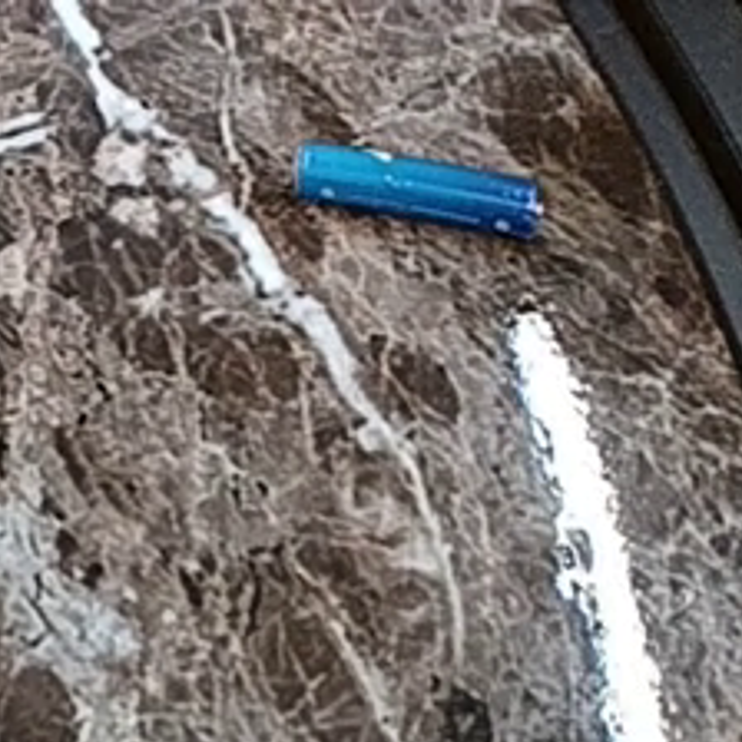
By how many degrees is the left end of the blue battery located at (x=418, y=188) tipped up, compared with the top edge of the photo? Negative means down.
9

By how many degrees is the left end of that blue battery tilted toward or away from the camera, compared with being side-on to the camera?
4 deg away.

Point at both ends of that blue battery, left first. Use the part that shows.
(x=296, y=171) and (x=539, y=210)

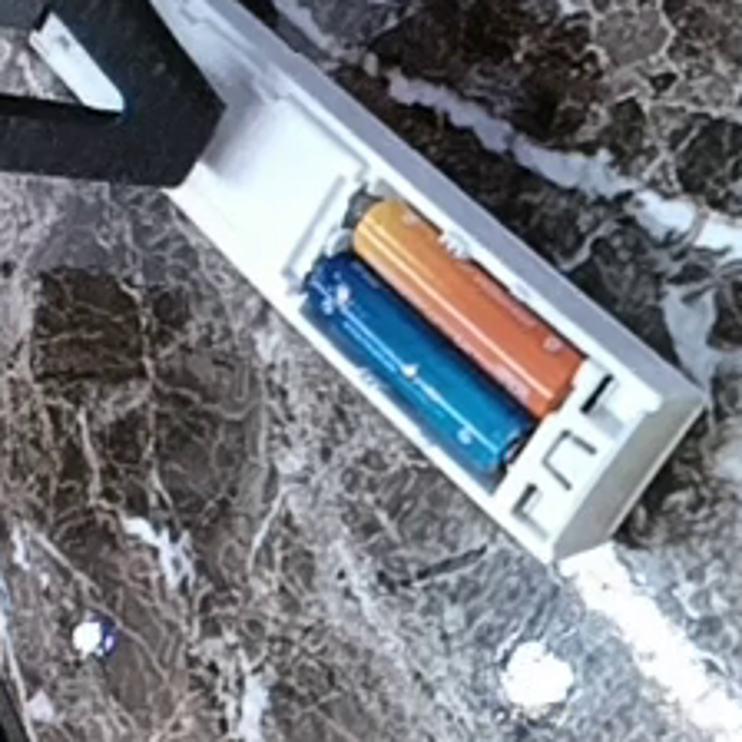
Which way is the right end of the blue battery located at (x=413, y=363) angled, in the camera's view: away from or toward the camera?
Toward.

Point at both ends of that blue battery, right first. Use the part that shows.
(x=513, y=458) and (x=315, y=267)

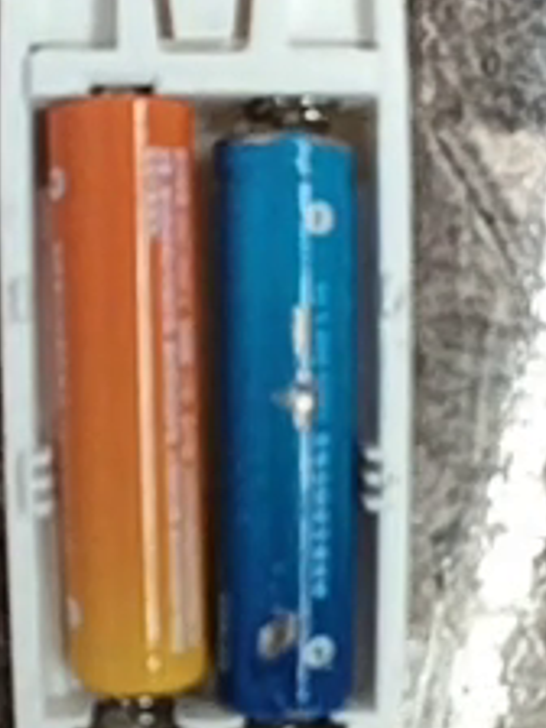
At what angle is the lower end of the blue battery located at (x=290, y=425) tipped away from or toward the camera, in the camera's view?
5 deg away.

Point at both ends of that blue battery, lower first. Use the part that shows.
(x=285, y=723) and (x=289, y=128)

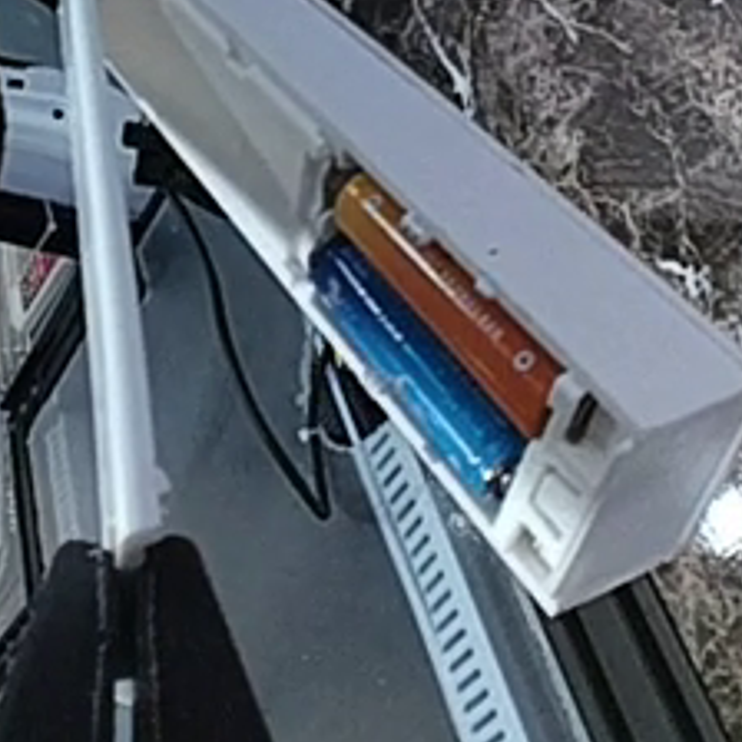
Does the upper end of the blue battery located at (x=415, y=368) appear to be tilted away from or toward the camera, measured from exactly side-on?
Away.

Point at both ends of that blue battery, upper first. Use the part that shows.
(x=320, y=250) and (x=509, y=486)

